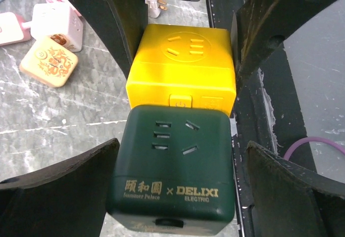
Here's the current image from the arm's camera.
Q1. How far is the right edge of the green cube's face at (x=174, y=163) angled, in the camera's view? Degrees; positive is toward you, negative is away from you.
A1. 1

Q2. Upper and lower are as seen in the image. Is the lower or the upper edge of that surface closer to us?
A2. The lower edge

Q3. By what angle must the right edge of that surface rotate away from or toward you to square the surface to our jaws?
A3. Turn it toward me by 2°

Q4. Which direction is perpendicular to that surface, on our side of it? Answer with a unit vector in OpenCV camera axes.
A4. x=-0.03, y=-0.56, z=-0.83

